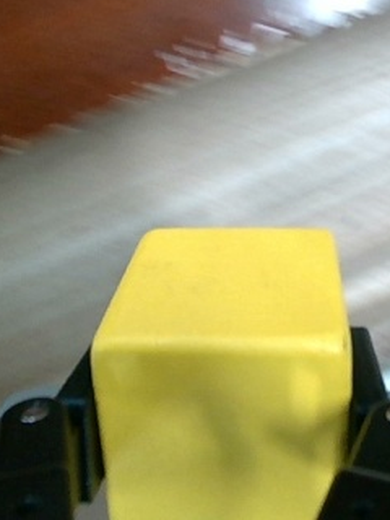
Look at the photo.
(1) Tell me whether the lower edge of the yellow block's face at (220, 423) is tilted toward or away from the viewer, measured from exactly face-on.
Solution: Away from the viewer.
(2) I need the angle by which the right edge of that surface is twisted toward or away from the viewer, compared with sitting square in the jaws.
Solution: 2 degrees toward the viewer.
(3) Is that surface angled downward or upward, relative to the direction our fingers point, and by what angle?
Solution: 7 degrees downward.
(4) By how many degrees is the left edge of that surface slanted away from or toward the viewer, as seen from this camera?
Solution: 8 degrees away from the viewer.
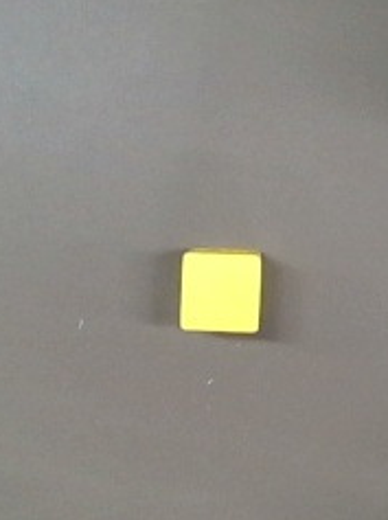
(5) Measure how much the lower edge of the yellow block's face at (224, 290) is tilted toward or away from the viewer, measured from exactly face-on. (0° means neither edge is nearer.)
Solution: 5 degrees away from the viewer.
